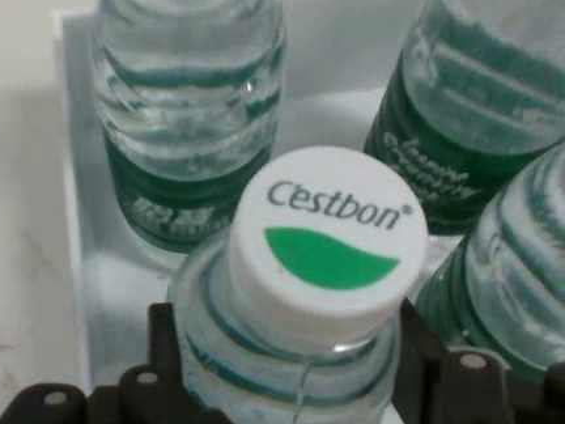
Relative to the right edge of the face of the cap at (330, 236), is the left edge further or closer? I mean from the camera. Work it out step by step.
Normal (right, down, forward): (0.13, -0.55, -0.83)
Result: Closer

